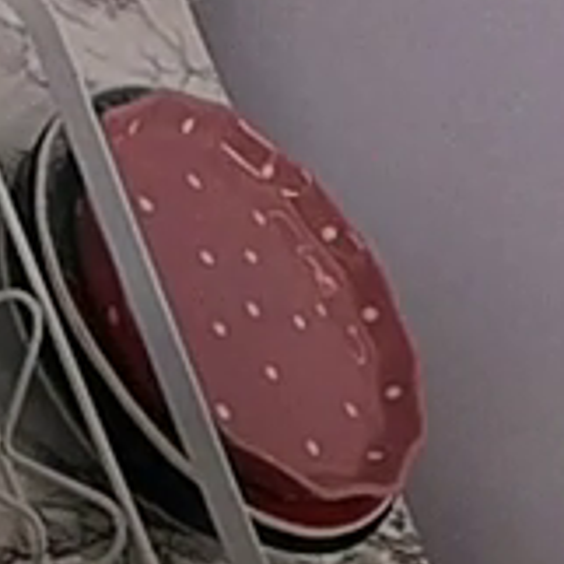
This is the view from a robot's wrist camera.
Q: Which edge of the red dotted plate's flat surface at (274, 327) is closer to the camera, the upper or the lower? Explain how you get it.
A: Normal (right, down, forward): x=0.73, y=-0.50, z=-0.47
Result: The lower edge.
